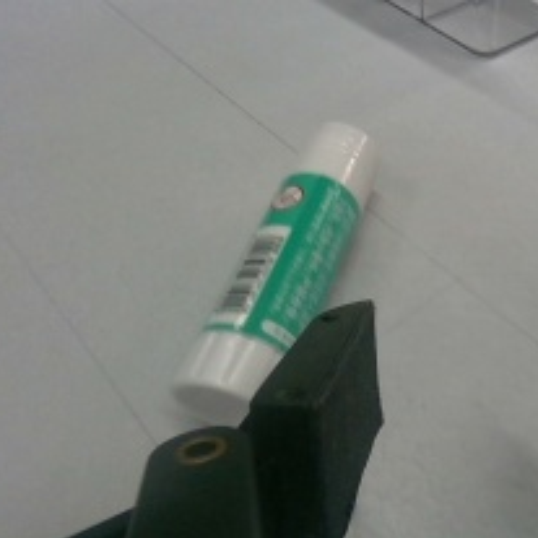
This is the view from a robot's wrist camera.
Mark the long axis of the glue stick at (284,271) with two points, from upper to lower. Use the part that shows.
(362,132) and (202,418)
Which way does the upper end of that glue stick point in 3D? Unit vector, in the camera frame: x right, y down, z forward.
[0.41, -0.73, 0.55]
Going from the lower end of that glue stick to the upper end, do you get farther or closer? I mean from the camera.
farther
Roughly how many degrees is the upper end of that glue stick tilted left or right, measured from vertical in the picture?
right by 29 degrees
